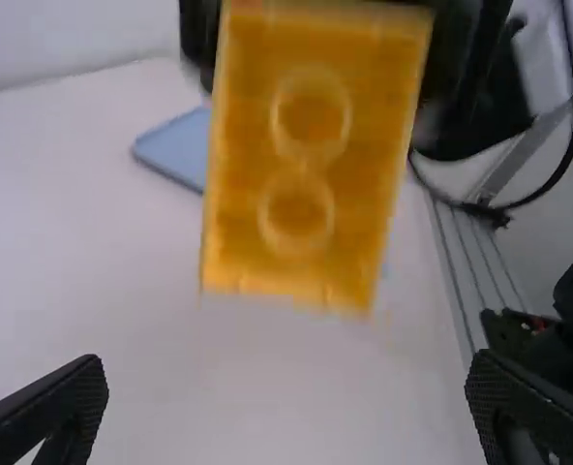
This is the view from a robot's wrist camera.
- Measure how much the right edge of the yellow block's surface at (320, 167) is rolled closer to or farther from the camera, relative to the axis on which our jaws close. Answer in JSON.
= {"direction": "closer", "degrees": 2}
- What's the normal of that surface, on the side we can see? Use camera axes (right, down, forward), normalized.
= x=-0.04, y=0.25, z=-0.97
